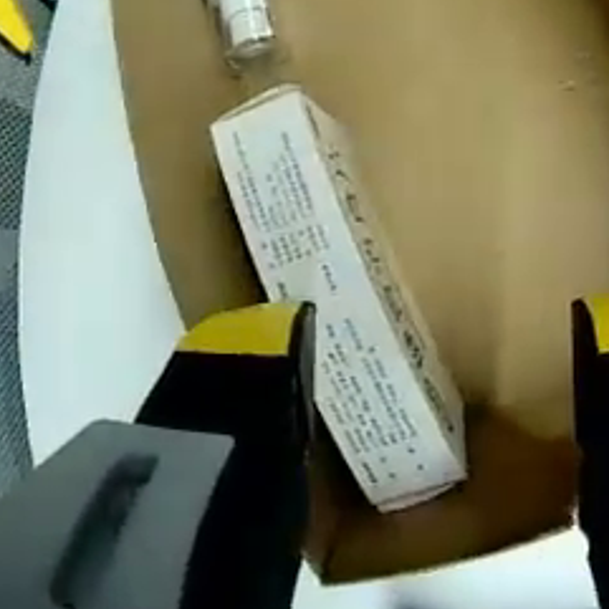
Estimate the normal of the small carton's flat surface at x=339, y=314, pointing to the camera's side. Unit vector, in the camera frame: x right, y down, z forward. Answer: (-0.23, 0.12, -0.97)
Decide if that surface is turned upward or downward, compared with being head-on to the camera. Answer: down
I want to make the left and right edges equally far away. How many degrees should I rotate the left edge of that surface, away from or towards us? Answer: turn it towards us by 10°
